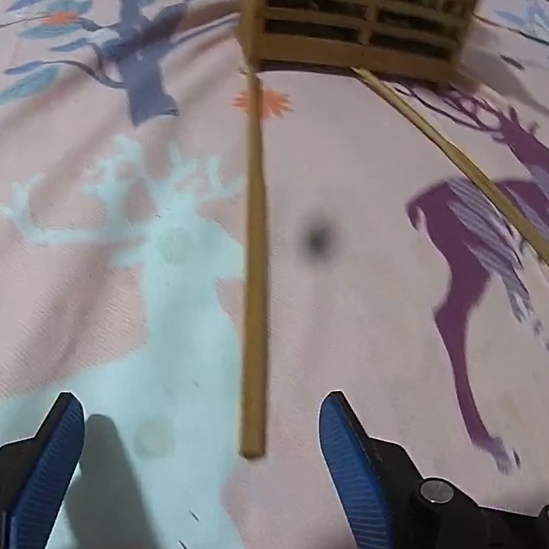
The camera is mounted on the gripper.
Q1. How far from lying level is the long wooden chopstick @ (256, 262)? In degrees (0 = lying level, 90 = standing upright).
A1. 0°.

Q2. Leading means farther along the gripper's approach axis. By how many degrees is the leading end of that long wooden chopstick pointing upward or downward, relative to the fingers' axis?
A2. Up by 41°.

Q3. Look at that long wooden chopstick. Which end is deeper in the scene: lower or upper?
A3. Upper.

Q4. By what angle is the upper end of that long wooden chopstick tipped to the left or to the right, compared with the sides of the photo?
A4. 0°.

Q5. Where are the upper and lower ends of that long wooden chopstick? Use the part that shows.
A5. (252, 66) and (253, 459)

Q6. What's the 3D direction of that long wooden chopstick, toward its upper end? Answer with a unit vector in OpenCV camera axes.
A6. x=-0.02, y=-0.81, z=0.58

